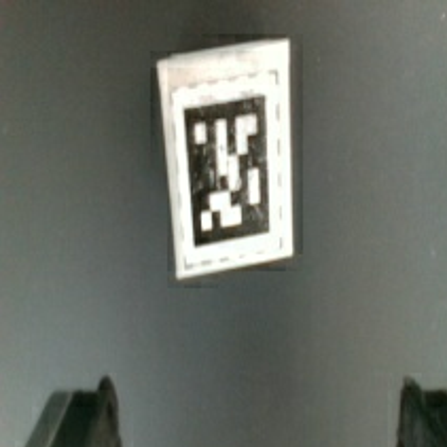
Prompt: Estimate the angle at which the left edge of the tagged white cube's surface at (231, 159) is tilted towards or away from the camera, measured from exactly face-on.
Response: 3° towards

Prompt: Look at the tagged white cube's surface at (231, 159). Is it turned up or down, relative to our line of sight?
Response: Down

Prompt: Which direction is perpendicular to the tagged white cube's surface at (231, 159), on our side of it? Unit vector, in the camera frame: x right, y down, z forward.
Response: x=0.02, y=0.28, z=-0.96

